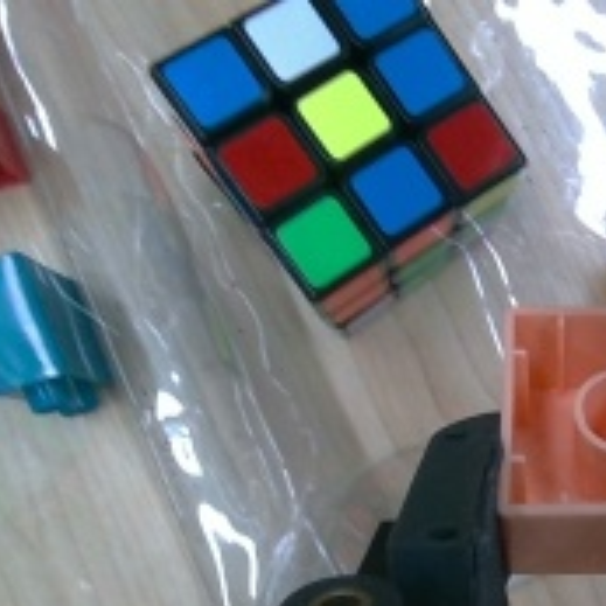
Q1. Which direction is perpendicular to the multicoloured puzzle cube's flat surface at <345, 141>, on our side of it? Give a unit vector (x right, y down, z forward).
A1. [-0.10, -0.15, -0.98]

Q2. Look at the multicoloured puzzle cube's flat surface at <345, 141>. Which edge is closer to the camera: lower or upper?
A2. lower

